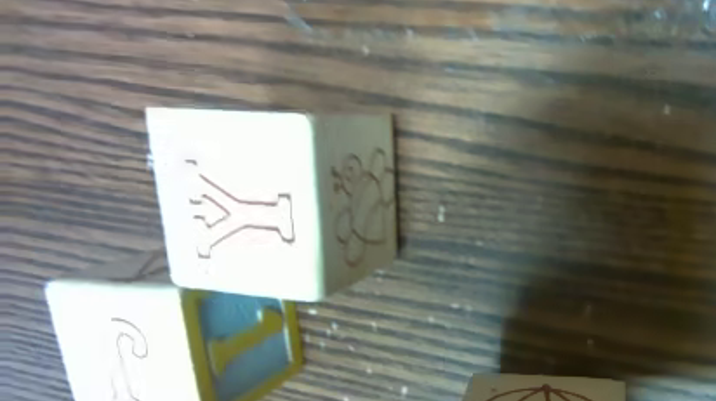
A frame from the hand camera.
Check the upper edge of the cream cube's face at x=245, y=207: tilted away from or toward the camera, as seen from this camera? toward the camera
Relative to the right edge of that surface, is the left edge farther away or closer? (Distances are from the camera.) farther away
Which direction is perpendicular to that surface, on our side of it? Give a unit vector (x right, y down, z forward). (-0.49, 0.14, -0.86)
